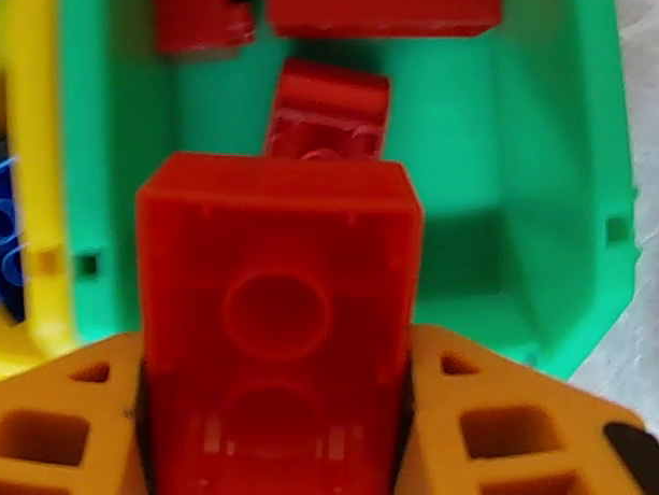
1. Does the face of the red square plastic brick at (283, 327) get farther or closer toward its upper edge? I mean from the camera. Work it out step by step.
Normal (right, down, forward): (0.02, 0.26, -0.97)
Result: closer
